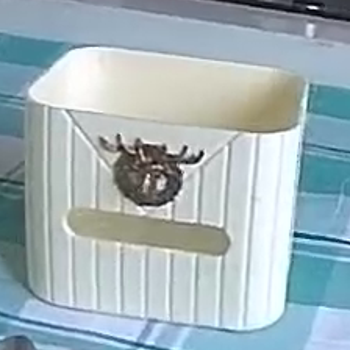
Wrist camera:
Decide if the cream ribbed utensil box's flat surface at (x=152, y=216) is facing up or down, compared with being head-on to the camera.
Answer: Down.
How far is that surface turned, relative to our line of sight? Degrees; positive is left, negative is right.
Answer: 13
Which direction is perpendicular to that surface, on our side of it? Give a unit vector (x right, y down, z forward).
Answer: [-0.18, 0.39, -0.90]
